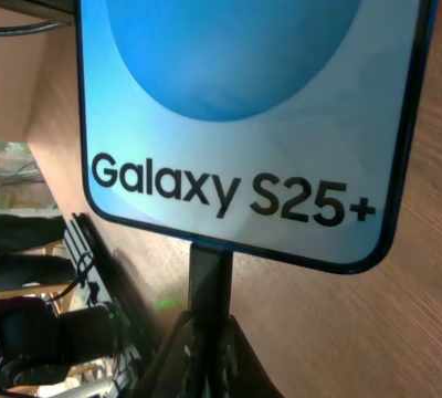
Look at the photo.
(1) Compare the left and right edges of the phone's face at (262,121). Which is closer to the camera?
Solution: the right edge
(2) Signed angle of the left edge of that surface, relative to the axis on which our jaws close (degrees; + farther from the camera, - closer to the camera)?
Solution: 24
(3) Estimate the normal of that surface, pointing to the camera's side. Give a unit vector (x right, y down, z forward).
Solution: x=-0.39, y=0.21, z=-0.90
